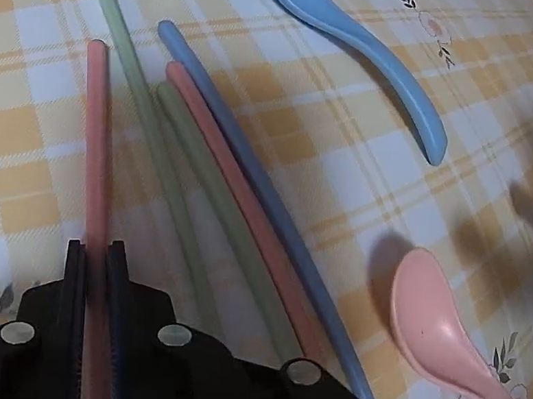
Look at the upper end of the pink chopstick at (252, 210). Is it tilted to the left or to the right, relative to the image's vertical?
to the left
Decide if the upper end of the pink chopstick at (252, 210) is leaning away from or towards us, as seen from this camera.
away from us
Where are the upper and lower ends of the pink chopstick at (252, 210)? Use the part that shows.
(171, 61) and (320, 363)
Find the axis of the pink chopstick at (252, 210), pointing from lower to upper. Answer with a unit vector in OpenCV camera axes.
[-0.47, -0.87, 0.13]
